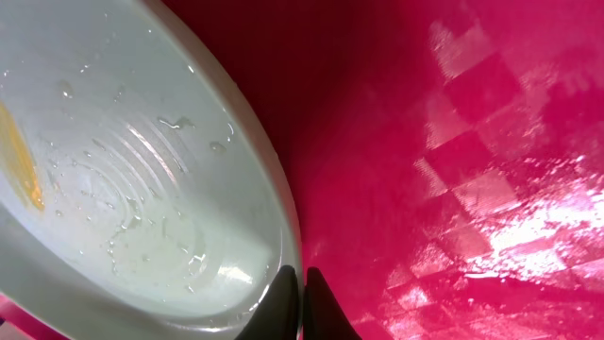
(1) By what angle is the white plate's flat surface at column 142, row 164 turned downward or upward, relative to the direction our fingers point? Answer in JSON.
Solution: {"direction": "down", "degrees": 5}
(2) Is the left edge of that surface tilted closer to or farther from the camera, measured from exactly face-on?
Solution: Farther
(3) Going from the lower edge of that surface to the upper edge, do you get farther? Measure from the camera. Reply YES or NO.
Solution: NO
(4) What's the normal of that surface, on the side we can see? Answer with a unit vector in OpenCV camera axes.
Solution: [-0.27, 0.48, -0.83]
